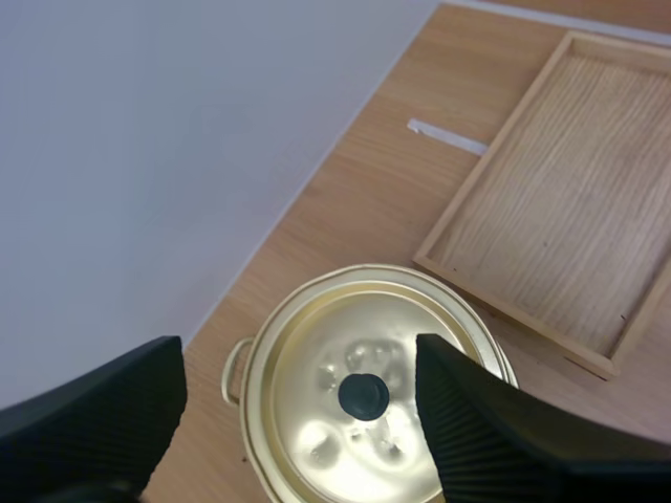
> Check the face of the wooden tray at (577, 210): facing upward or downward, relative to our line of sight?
Up.
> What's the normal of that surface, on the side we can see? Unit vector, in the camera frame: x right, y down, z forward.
[-0.33, -0.36, -0.87]
